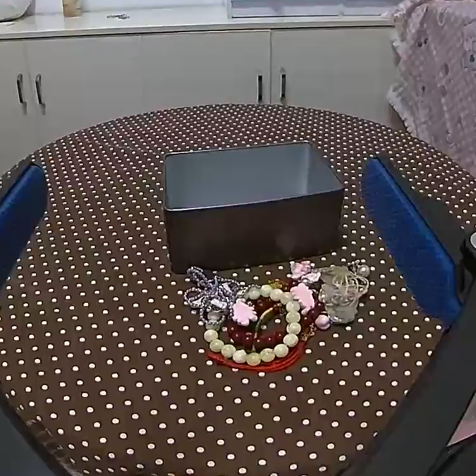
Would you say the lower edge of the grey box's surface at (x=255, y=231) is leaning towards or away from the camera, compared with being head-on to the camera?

away from the camera

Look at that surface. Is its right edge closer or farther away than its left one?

farther away

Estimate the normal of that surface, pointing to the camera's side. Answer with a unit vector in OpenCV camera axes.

x=0.18, y=0.63, z=-0.75

